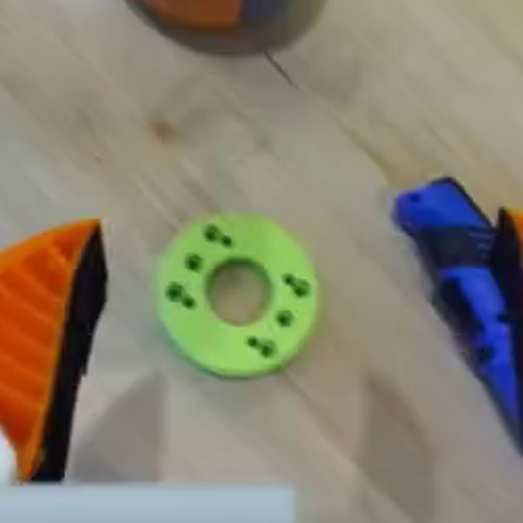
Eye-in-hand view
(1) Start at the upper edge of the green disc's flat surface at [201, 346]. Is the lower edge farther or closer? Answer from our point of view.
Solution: Closer
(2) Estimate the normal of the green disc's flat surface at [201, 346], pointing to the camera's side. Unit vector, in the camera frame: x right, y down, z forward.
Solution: [0.15, -0.25, -0.96]
